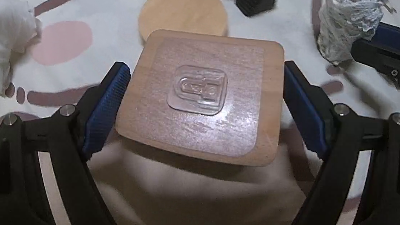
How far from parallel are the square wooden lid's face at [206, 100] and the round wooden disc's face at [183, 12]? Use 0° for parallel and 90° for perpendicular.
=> 9 deg.
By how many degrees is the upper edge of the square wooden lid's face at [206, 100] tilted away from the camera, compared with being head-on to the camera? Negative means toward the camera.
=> 17
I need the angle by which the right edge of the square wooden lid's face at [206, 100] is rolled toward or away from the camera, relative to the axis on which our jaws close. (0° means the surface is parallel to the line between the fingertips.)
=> Toward by 8 deg.
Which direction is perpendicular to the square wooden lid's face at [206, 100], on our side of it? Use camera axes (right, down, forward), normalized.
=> x=-0.13, y=-0.24, z=-0.96
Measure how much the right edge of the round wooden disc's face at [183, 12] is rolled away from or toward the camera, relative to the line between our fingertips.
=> Away by 2 deg.
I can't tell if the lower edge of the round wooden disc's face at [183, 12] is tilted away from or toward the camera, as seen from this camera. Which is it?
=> Toward.
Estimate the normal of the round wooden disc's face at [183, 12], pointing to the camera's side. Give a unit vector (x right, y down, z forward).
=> x=0.03, y=-0.23, z=-0.97
